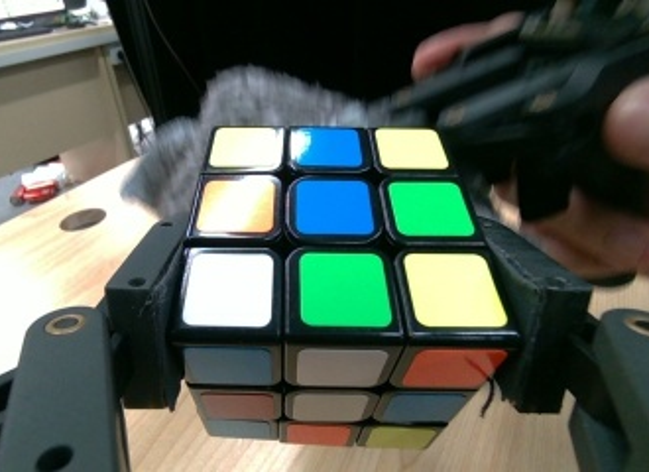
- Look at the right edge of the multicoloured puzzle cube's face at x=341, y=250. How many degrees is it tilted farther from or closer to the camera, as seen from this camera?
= farther by 6 degrees
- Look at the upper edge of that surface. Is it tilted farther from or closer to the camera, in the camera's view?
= farther
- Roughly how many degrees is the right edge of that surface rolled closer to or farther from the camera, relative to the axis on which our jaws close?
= closer by 2 degrees
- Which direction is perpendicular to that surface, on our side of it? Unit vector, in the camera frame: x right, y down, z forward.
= x=0.05, y=-0.60, z=-0.80
